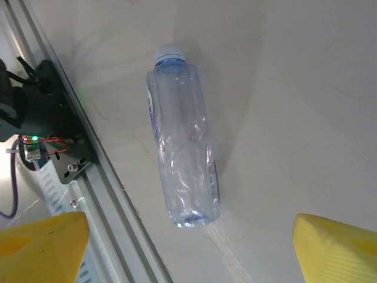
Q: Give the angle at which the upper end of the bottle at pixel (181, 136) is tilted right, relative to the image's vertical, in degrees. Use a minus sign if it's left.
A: -8
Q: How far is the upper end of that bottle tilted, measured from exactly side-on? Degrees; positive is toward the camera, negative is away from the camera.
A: -10
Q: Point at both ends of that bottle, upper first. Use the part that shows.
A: (168, 44) and (193, 226)
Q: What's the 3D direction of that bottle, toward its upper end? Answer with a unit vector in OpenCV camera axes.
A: x=-0.14, y=-0.98, z=0.13
